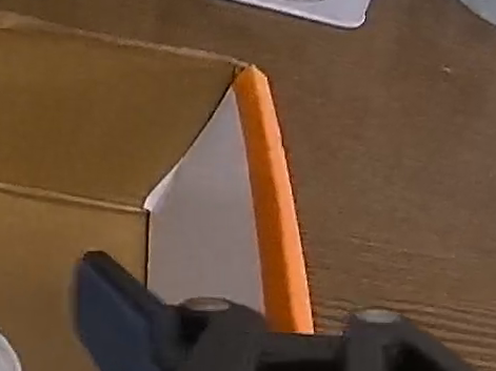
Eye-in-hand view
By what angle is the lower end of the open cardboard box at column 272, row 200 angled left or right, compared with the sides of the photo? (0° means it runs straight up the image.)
9 deg right
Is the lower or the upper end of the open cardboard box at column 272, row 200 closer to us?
the lower end
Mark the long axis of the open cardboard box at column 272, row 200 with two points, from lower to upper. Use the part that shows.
column 290, row 335 and column 248, row 66
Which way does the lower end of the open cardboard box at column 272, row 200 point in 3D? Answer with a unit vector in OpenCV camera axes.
x=0.11, y=0.73, z=-0.68
